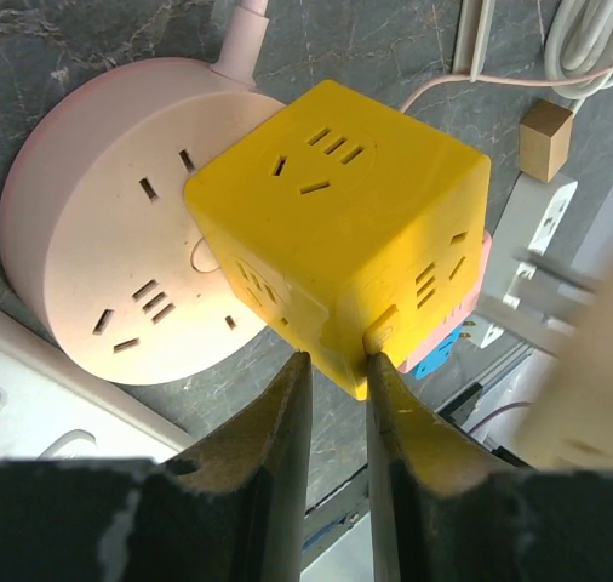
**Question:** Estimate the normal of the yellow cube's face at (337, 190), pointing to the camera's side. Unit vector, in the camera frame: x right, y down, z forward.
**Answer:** [-0.19, -0.53, -0.82]

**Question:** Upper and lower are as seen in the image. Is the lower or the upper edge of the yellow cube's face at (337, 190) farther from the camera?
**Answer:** the upper edge

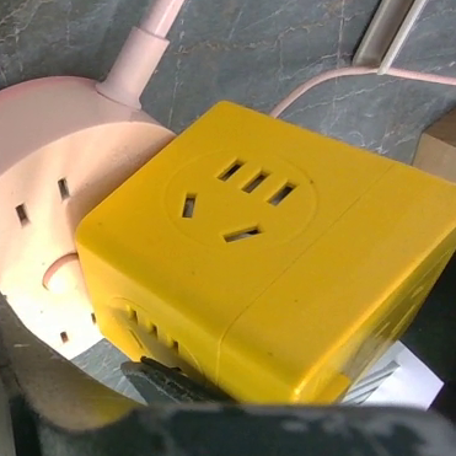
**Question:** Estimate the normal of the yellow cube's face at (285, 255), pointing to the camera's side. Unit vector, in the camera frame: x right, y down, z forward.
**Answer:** [0.00, -0.61, -0.80]

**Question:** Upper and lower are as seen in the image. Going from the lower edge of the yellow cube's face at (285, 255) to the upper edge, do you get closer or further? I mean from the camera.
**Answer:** further

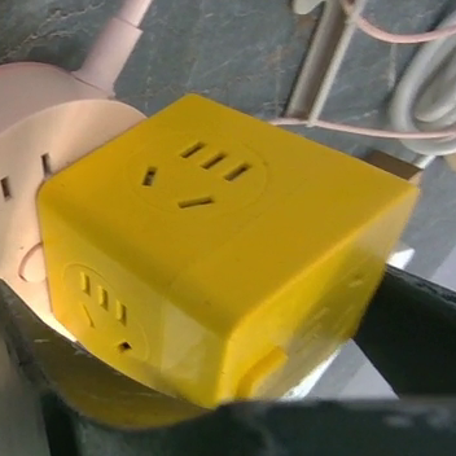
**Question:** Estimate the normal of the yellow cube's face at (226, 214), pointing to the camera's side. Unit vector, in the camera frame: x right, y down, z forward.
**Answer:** [0.11, -0.67, -0.73]

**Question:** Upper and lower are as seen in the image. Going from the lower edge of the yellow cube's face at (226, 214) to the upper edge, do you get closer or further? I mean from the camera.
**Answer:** further

